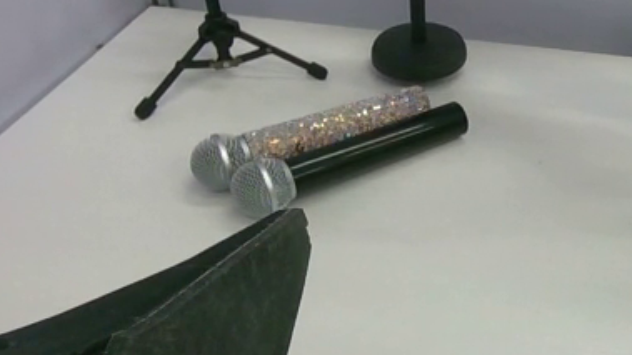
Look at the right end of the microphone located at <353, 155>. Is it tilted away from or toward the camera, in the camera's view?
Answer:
Away
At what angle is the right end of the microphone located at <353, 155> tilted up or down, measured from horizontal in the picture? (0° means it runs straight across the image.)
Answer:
Up by 19°
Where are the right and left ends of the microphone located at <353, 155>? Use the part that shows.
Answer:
<466, 116> and <233, 196>
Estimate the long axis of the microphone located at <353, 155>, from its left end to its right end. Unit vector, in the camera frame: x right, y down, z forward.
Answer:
(0.89, -0.32, 0.34)
